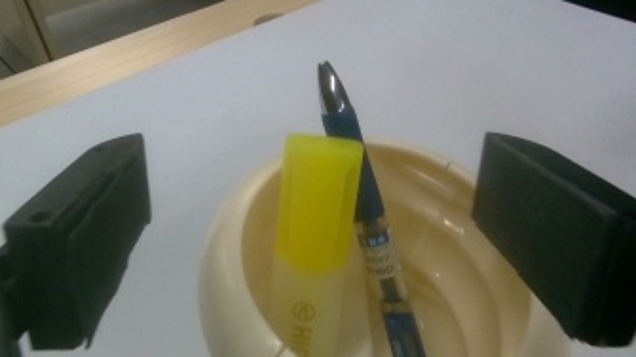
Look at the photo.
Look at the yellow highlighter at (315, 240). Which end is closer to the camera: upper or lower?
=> The upper end.
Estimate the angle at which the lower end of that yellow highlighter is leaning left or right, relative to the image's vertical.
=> Left by 6°.
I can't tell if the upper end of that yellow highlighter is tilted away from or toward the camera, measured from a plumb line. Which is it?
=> Away from the camera.
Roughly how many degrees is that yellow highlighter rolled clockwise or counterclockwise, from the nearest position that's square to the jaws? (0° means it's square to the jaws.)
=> Clockwise by 4°.
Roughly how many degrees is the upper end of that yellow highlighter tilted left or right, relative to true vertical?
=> Left by 2°.
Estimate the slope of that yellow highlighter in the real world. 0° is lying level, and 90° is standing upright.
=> 58°.
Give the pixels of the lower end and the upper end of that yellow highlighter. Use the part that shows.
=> (303, 356) and (326, 136)
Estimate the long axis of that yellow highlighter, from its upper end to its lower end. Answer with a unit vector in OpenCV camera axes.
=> x=-0.10, y=0.95, z=0.29
